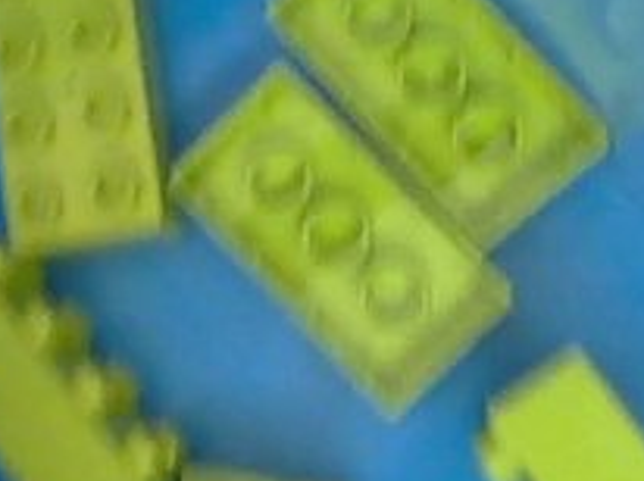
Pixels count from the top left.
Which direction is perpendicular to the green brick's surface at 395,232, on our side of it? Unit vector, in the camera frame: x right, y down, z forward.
[-0.17, -0.10, -0.98]
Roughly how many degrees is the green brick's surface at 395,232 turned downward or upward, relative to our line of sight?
up by 6 deg
